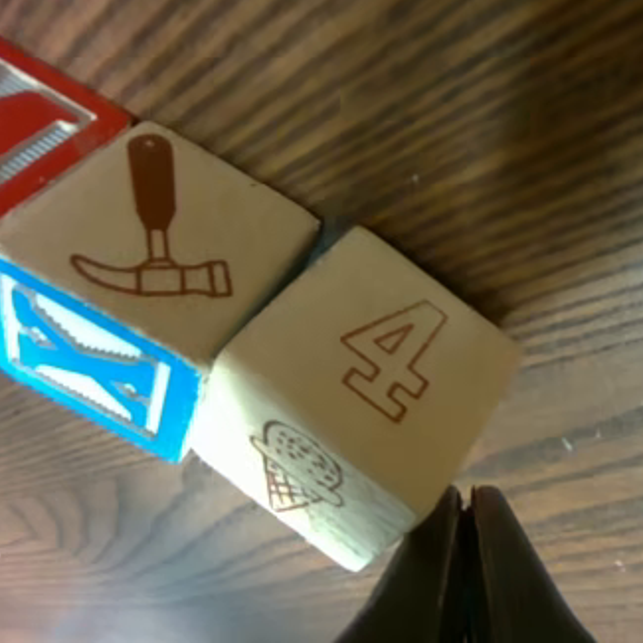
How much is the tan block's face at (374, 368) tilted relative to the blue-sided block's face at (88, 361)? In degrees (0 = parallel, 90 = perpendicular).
76 degrees.
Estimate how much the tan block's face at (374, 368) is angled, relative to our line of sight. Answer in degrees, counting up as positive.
20
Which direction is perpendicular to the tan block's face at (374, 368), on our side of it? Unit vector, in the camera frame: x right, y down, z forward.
(0.15, -0.40, -0.91)
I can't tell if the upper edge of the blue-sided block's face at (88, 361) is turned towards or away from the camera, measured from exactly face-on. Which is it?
Towards.
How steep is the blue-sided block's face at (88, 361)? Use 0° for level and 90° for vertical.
2 degrees.
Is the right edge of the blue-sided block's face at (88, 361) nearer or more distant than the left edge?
Nearer.
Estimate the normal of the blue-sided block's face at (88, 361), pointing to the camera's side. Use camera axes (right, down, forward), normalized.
(-0.44, 0.65, -0.62)
